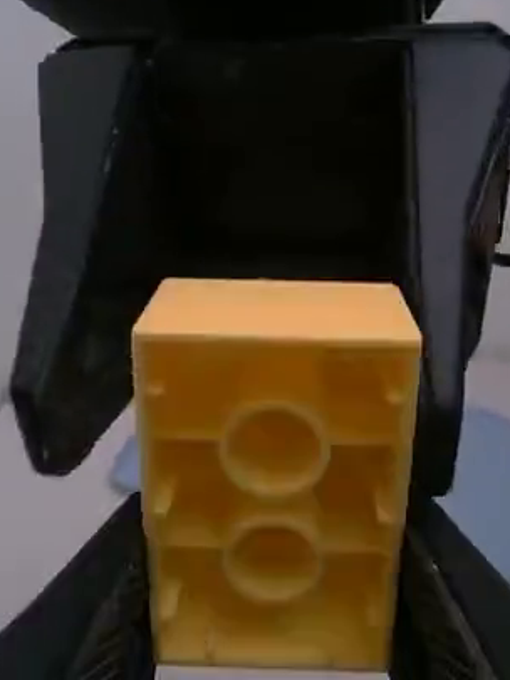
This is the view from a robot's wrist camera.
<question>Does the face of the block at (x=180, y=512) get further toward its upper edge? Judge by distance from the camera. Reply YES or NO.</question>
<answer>NO</answer>
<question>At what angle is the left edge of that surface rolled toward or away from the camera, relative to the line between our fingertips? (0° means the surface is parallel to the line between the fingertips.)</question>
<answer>0 degrees.</answer>
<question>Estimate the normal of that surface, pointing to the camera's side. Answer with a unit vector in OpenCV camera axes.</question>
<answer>(-0.03, 0.33, -0.94)</answer>
